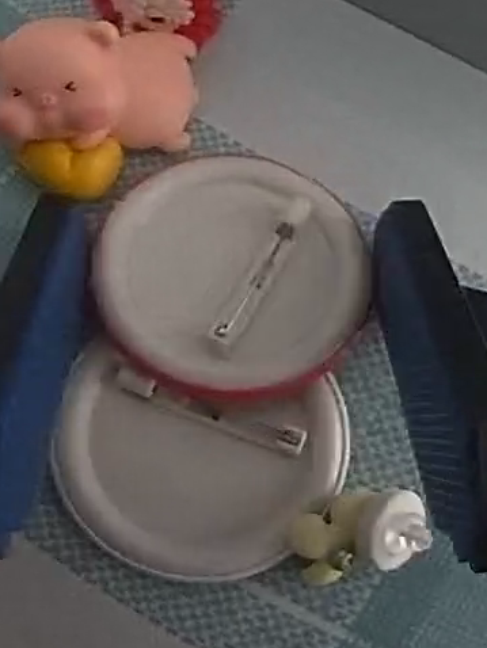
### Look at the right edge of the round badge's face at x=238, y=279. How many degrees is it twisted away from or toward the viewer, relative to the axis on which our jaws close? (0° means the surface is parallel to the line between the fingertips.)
0 degrees

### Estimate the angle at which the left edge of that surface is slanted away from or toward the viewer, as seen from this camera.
toward the viewer by 1 degree

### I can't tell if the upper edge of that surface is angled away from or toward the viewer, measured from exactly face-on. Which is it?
away from the viewer

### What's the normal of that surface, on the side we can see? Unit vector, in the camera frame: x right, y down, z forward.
x=0.02, y=-0.38, z=-0.92

